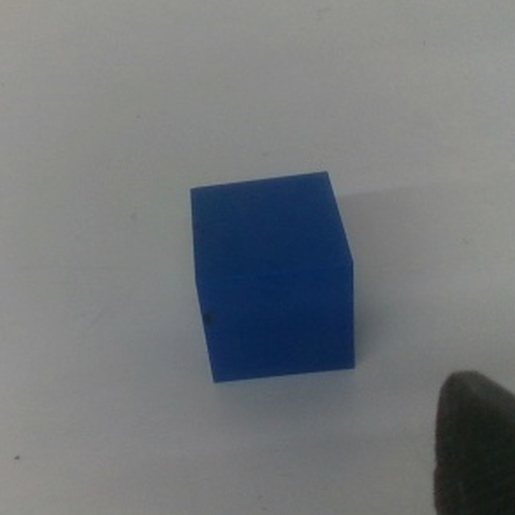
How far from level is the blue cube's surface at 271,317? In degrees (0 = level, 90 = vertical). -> 86°
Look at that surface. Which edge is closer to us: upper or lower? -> the upper edge
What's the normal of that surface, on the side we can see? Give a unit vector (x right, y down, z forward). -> [0.12, 0.69, -0.71]
